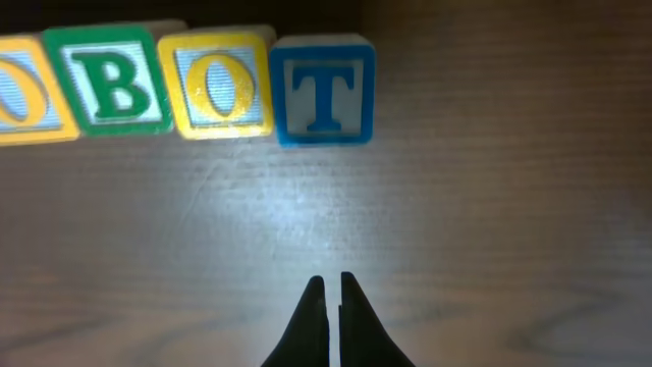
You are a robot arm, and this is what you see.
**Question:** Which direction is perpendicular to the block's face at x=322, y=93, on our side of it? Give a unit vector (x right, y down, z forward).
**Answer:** x=0.04, y=0.47, z=-0.88

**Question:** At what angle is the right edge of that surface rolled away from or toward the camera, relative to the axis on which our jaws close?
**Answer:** 2 degrees away

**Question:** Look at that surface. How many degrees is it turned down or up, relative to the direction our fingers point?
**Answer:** 4 degrees down

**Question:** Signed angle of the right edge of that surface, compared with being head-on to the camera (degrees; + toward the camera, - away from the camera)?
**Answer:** -2

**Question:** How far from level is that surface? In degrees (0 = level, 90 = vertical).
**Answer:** 1 degree

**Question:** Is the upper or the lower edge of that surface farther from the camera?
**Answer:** lower

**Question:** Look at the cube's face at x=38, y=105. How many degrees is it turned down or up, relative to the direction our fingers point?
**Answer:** 3 degrees down

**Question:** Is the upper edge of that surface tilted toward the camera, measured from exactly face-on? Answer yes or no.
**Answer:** yes

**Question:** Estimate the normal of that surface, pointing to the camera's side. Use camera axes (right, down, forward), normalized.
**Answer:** x=0.05, y=0.47, z=-0.88

